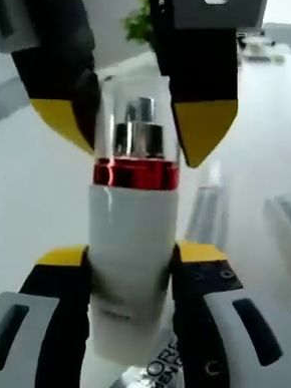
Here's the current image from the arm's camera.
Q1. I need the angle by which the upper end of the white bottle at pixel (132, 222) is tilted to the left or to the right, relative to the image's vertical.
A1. Right by 3°.

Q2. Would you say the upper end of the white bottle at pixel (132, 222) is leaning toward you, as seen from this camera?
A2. Yes.

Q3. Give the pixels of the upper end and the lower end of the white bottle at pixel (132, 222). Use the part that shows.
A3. (137, 76) and (122, 364)

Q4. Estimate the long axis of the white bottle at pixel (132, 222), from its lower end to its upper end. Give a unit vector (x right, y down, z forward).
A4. x=0.04, y=-1.00, z=-0.08

